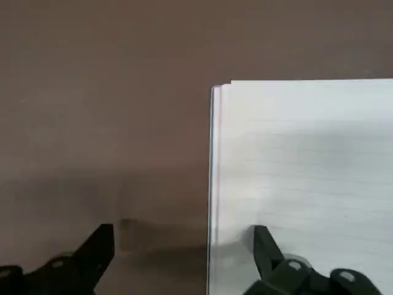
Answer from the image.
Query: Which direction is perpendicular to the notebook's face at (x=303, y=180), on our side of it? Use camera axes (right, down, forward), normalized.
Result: x=-0.12, y=0.03, z=-0.99
